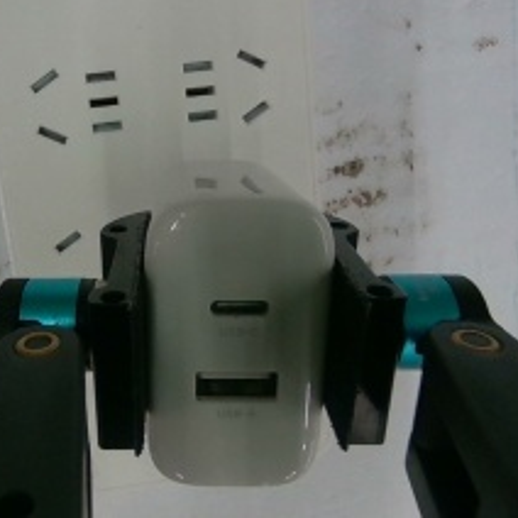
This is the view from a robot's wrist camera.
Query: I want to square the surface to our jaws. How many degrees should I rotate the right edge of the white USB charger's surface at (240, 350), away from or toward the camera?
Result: 0 deg
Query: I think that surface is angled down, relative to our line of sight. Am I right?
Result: yes
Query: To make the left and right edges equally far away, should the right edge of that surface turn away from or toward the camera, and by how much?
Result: turn it 8 deg toward the camera
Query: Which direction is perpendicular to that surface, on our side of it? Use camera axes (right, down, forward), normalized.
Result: (0.16, 0.29, -0.94)
